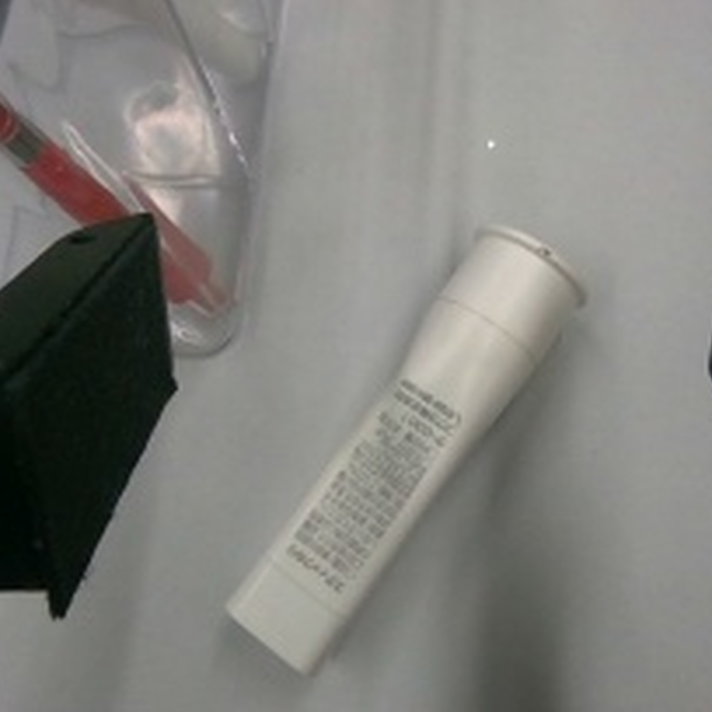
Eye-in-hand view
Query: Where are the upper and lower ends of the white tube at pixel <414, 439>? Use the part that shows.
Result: <548, 248> and <269, 645>
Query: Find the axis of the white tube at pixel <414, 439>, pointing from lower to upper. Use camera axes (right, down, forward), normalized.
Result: (0.59, -0.80, 0.07)
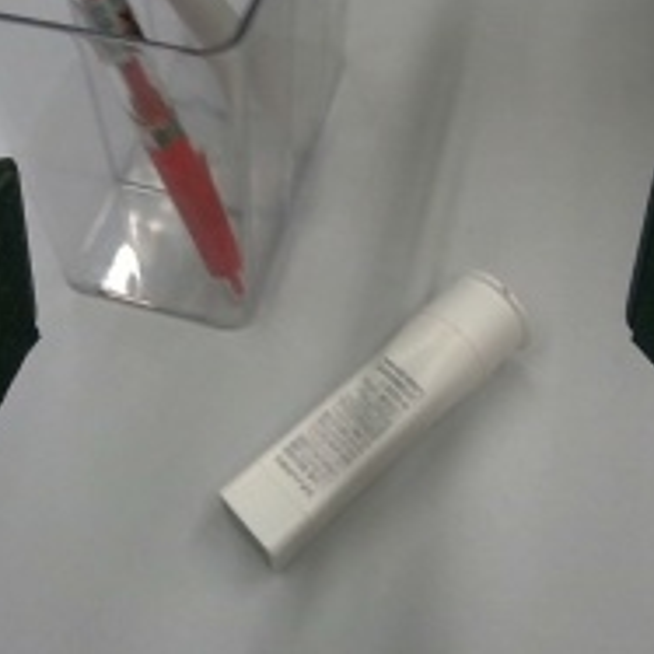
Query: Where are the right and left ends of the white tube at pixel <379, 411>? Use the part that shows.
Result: <509, 293> and <245, 531>
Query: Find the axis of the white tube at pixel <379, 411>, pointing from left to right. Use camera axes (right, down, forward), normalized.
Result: (0.73, -0.60, 0.31)
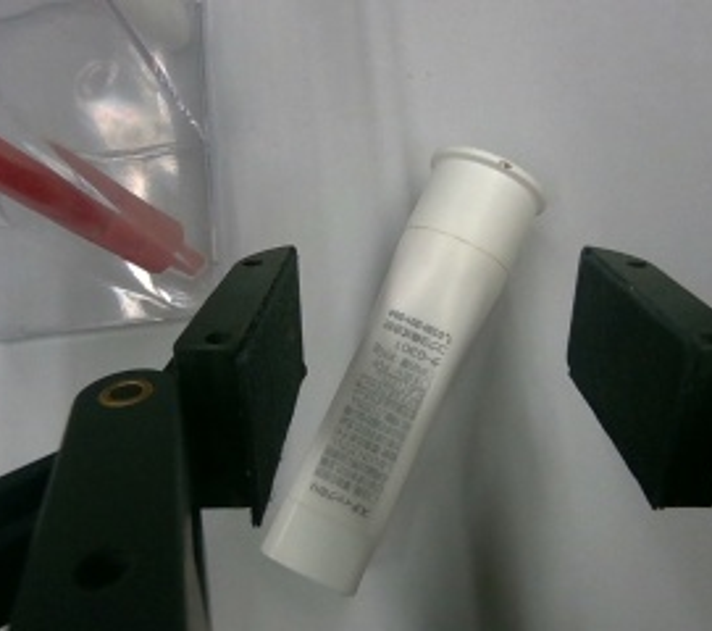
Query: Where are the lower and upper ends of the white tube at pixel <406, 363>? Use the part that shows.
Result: <300, 574> and <506, 161>
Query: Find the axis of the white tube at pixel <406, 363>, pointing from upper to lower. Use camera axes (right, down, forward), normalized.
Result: (-0.45, 0.89, -0.05)
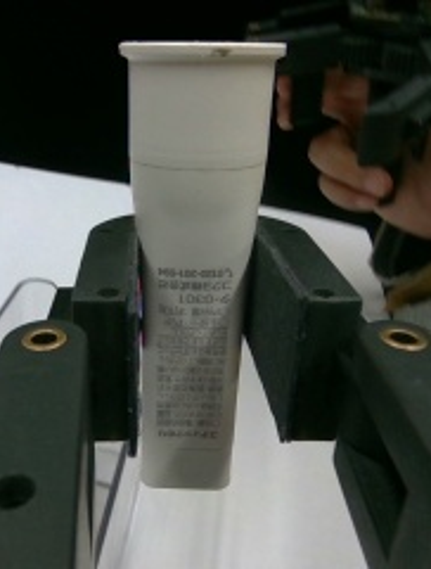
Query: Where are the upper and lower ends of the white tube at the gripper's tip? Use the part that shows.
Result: <203, 42> and <185, 489>
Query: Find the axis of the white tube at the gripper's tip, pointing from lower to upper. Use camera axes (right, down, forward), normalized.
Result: (0.05, -0.87, -0.49)
